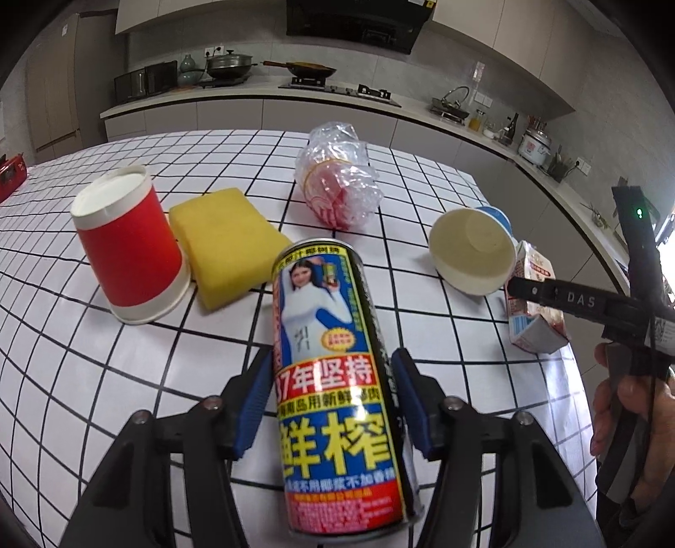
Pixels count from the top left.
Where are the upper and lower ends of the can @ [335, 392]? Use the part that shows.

[311, 239] and [361, 540]

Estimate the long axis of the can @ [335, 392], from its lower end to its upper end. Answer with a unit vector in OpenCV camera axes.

[-0.16, -0.76, 0.63]

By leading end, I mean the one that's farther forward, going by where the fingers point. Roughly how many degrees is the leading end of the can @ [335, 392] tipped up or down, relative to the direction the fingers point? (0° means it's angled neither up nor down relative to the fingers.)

up by 38°

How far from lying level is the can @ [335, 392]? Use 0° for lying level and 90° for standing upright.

1°

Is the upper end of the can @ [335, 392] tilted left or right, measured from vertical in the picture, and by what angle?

left by 9°

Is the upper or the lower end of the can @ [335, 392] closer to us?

the lower end

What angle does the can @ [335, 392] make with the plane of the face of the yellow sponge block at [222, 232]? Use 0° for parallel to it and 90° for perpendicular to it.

1°

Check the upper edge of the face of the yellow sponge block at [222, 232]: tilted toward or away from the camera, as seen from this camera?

away from the camera

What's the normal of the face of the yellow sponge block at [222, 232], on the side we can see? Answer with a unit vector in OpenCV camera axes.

[0.22, -0.67, -0.71]

